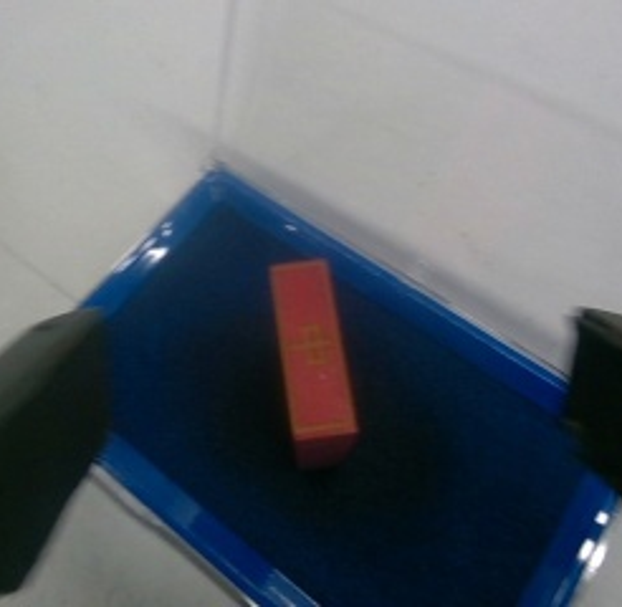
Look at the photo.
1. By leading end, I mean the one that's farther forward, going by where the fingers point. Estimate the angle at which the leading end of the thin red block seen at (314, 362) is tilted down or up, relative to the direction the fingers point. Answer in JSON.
{"direction": "up", "degrees": 47}
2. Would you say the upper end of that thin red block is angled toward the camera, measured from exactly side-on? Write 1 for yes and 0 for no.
0
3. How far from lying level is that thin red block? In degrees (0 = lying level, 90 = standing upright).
1 deg
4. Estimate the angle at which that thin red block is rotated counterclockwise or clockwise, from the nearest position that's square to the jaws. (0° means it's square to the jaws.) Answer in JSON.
{"direction": "counterclockwise", "degrees": 10}
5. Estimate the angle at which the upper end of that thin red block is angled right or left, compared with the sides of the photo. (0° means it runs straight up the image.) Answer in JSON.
{"direction": "left", "degrees": 9}
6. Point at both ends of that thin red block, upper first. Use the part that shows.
(299, 262) and (330, 466)
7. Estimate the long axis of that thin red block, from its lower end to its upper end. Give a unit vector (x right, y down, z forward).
(-0.14, -0.90, 0.42)
